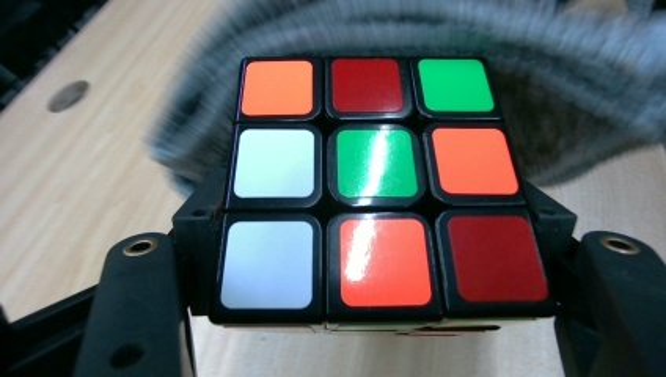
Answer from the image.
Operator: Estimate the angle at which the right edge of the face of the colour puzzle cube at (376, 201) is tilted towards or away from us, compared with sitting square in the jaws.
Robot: 1° towards
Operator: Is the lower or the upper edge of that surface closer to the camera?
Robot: lower
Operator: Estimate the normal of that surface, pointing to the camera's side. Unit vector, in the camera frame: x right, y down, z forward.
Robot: [-0.02, -0.40, -0.92]
